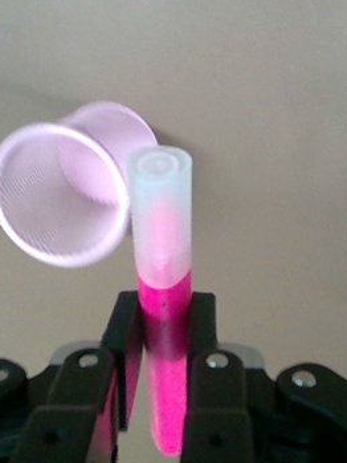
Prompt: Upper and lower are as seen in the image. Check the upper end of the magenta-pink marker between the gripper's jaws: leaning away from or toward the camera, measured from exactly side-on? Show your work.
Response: Ends: upper (158, 146); lower (172, 454)
Axis, lower to upper (right, down, forward): x=-0.02, y=-0.72, z=-0.69
Result: Toward

